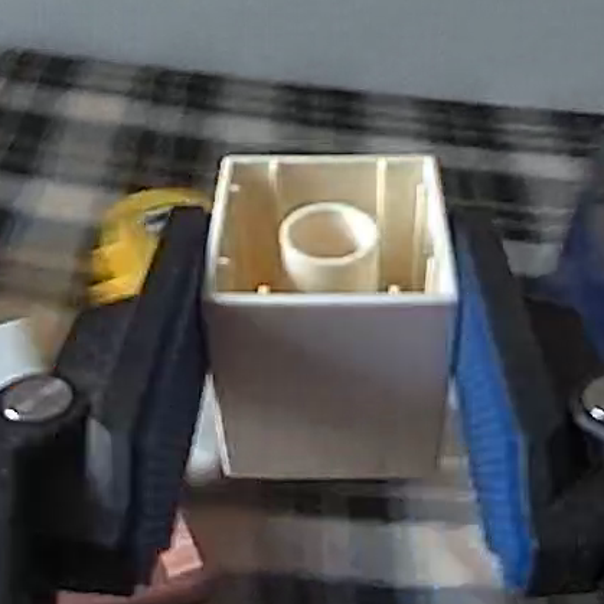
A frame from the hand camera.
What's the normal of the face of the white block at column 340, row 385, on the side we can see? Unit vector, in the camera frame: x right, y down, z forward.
x=-0.04, y=0.69, z=-0.72

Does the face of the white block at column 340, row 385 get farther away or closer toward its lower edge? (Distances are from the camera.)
Farther away.

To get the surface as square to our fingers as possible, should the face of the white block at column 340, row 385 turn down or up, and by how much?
Turn it 10° up.

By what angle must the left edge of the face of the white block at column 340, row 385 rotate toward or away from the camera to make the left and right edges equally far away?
Turn it 1° toward the camera.

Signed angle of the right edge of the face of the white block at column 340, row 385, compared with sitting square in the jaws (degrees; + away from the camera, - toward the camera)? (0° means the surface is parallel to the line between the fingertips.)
-2

